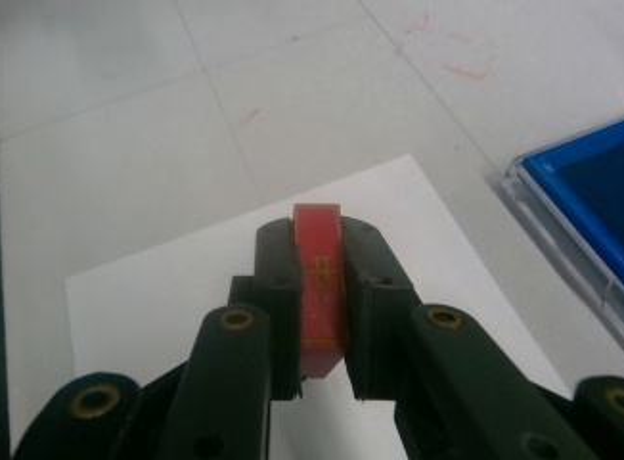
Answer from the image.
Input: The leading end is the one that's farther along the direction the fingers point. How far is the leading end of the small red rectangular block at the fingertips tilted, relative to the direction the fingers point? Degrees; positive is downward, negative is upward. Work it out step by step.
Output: Ends: upper column 315, row 203; lower column 328, row 376
Axis, lower to upper (right, down, forward): [-0.06, -0.87, 0.49]
Fingers: [-0.08, -0.31, 0.95]
Result: -43
